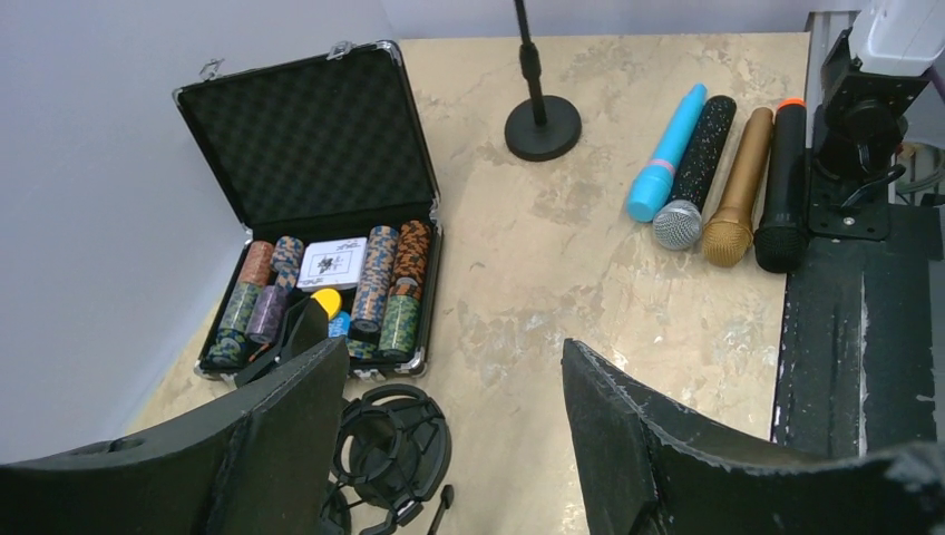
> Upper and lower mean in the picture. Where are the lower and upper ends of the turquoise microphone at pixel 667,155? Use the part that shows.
636,220 and 701,84
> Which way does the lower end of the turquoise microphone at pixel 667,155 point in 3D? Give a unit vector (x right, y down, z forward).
x=-0.49, y=0.75, z=-0.44
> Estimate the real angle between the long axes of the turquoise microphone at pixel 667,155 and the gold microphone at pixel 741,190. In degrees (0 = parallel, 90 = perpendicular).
3 deg.
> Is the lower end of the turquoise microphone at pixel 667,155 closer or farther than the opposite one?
Closer.
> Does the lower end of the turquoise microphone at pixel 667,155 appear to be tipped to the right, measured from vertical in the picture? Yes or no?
No.
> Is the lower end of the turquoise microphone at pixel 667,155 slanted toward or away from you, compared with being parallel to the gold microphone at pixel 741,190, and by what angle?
Away by 1 deg.
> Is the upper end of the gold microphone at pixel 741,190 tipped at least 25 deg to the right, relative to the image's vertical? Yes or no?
No.
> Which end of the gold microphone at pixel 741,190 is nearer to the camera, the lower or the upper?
Lower.
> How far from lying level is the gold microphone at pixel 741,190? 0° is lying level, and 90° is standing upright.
5 deg.
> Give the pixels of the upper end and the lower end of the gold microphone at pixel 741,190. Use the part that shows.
763,108 and 720,266
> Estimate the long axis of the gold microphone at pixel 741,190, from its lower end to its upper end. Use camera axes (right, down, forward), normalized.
x=0.46, y=-0.76, z=0.47
